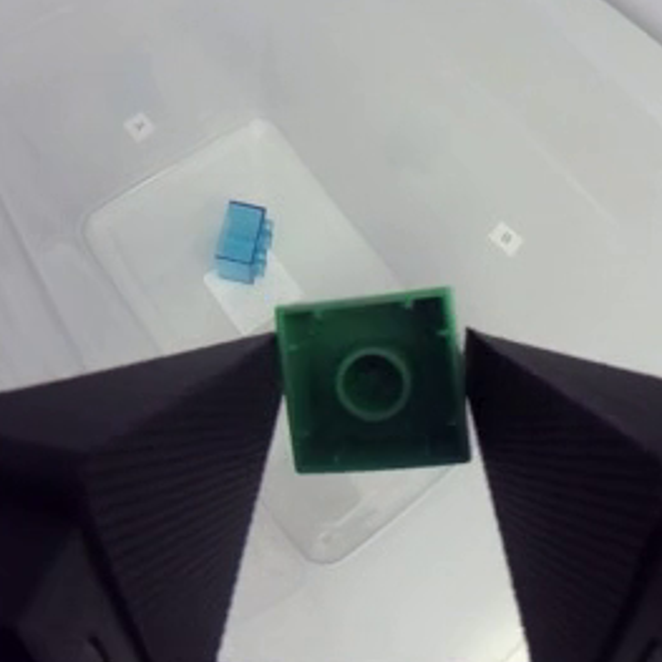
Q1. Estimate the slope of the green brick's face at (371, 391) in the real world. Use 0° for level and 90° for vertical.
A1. 27°

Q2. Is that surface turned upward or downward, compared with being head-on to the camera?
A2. downward

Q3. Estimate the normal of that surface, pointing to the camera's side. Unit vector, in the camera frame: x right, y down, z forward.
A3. x=-0.11, y=0.17, z=-0.98

